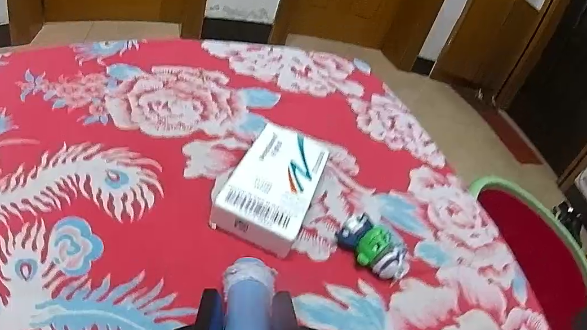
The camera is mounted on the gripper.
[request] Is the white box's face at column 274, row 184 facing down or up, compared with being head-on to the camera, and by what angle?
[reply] 44° up
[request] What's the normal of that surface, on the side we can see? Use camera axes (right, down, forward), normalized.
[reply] x=0.30, y=-0.70, z=-0.64
